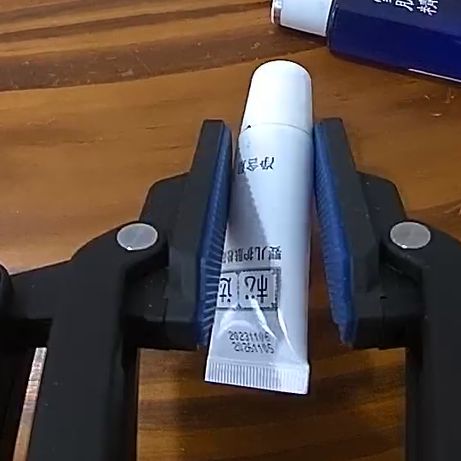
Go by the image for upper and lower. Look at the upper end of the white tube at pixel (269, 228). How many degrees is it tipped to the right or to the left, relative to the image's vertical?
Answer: 4° right
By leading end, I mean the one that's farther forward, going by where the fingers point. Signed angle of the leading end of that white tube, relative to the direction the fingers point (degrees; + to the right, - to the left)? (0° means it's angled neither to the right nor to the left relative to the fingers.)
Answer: 5
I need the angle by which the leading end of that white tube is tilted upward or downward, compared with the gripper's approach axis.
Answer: 33° up
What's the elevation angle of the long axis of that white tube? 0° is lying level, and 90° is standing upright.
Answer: 2°
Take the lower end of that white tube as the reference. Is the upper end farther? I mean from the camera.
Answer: Yes
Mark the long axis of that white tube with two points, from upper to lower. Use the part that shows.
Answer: (280, 61) and (256, 392)
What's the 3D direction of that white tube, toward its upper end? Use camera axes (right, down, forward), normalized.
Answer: x=0.10, y=-0.96, z=0.27
